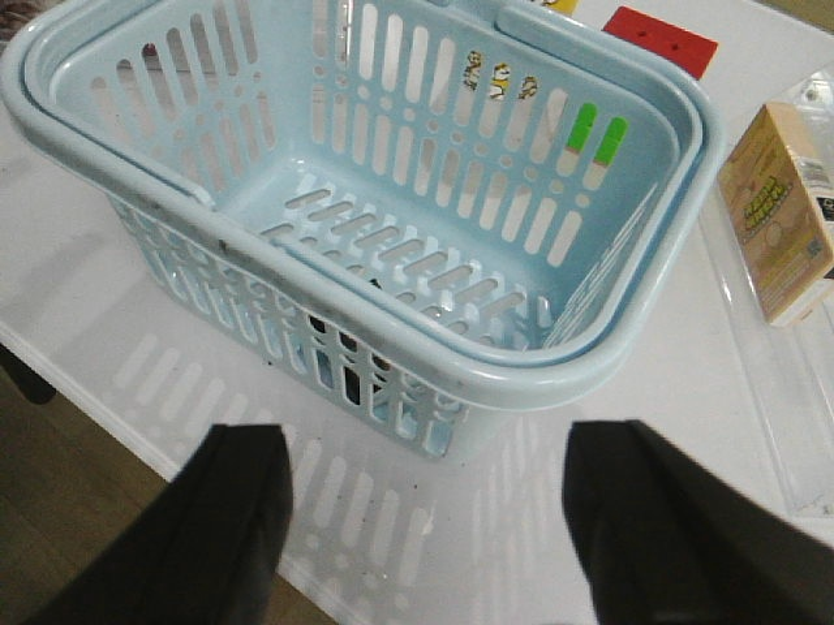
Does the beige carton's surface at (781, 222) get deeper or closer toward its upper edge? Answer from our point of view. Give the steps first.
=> Normal (right, down, forward): [-0.99, -0.07, -0.09]
Result: deeper
